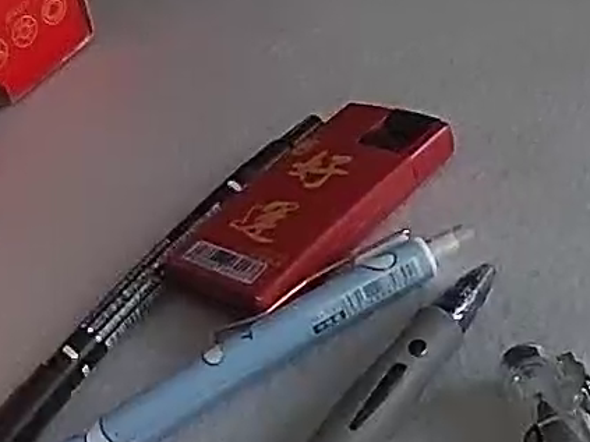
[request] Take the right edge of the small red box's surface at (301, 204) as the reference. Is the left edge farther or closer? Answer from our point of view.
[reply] farther
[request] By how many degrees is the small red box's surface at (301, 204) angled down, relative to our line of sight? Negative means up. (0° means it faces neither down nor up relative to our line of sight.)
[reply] -54
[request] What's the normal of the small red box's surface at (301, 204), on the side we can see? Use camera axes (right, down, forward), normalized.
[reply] (-0.28, -0.77, -0.58)
